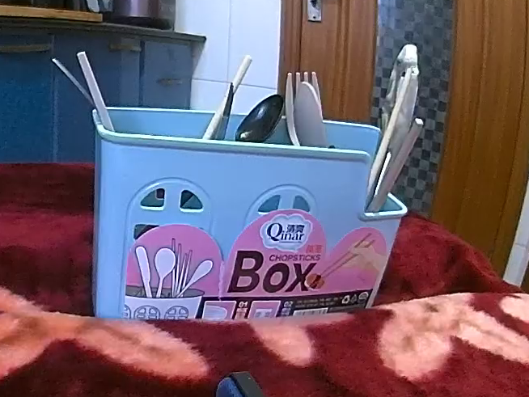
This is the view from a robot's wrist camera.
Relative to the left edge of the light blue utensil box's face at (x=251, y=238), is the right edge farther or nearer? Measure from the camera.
farther
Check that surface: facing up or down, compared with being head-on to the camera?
down
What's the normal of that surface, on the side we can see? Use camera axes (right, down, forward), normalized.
[0.35, 0.38, -0.86]
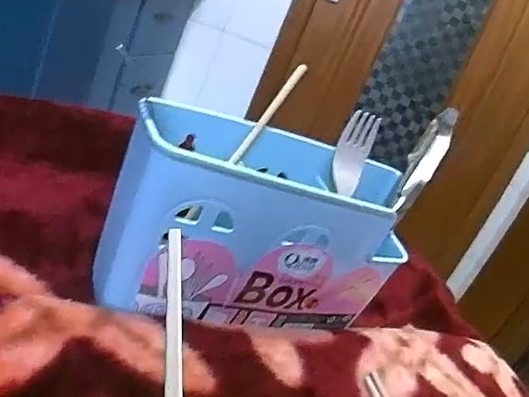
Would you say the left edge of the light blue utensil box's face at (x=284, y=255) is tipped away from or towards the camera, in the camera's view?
towards
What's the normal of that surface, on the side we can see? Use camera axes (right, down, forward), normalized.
[0.32, 0.57, -0.76]
